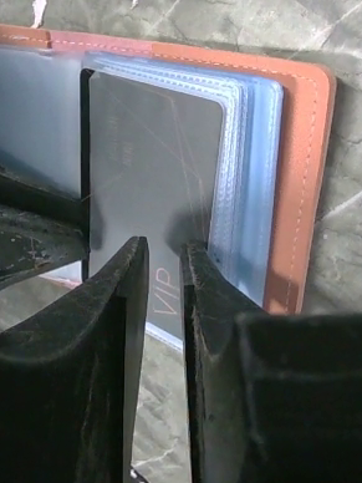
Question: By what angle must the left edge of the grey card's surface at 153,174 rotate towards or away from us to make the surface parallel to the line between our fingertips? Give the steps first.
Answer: Normal (right, down, forward): x=-0.56, y=0.37, z=-0.74
Line between the fingertips: x=1.00, y=0.01, z=0.00
Result: turn it towards us by 34 degrees

